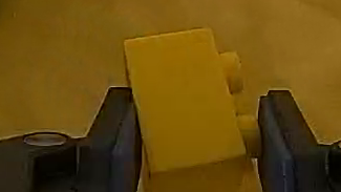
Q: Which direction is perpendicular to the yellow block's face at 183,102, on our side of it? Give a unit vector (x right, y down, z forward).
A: (-0.05, -0.52, -0.85)
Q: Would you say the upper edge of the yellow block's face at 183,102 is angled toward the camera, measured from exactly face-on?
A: no
